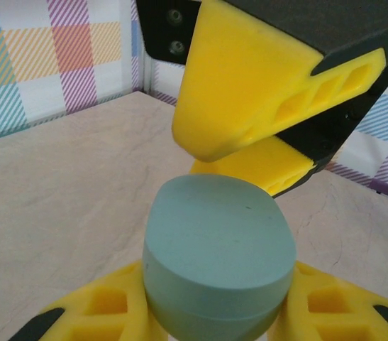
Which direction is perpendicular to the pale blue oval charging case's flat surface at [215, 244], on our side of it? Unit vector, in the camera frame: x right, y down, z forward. (0.09, -0.83, -0.55)
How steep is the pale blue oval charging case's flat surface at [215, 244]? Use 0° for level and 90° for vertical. 3°.
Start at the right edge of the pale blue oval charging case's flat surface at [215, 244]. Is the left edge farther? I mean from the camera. No.
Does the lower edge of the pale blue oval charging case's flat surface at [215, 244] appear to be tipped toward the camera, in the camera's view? Yes.
